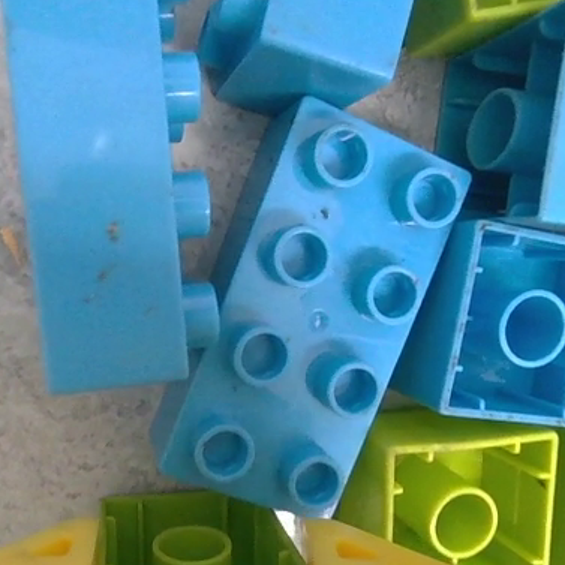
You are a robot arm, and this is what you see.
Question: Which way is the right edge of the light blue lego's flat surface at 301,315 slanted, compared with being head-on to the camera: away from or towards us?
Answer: away from us

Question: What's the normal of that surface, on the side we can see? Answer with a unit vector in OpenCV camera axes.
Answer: (0.30, 0.05, -0.95)

